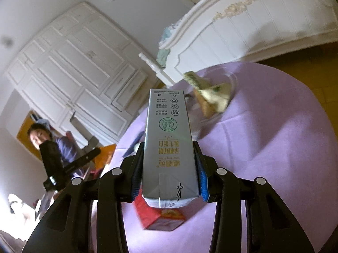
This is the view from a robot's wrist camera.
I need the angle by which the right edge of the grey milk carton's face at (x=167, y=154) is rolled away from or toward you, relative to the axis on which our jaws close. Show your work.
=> Normal (right, down, forward): (0.03, -0.61, -0.79)
Line between the fingertips: (1.00, 0.00, 0.02)
Result: 1 degree away.
